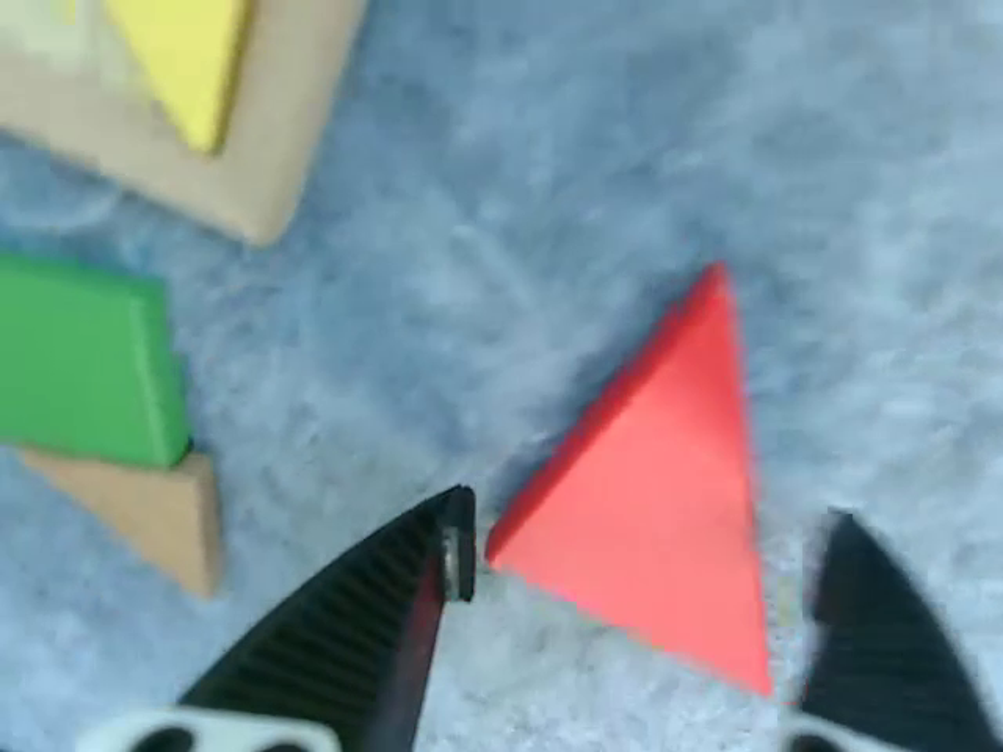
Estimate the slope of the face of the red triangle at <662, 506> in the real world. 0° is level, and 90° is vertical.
2°

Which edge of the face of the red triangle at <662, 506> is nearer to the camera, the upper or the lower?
upper

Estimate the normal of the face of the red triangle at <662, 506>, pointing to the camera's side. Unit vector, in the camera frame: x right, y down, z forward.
[-0.08, 0.52, -0.85]

